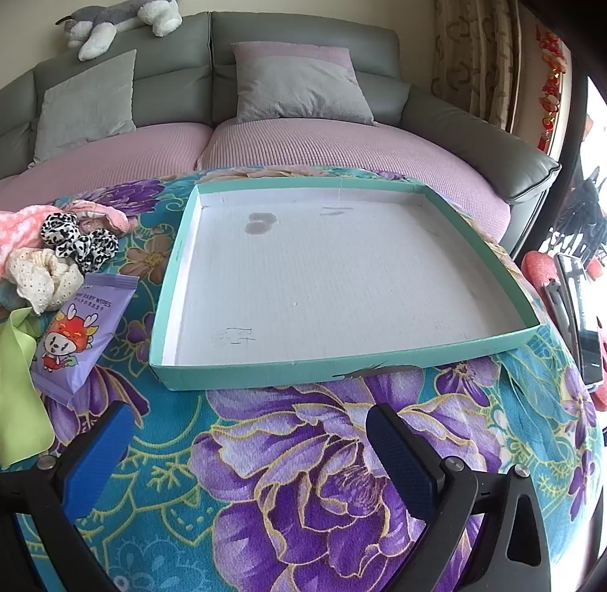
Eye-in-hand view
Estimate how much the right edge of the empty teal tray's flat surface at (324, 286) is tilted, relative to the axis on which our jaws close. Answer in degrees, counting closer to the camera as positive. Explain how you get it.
Normal (right, down, forward): [0.07, -0.68, -0.73]
Line between the fingertips: [0.98, 0.01, 0.20]
Result: 5
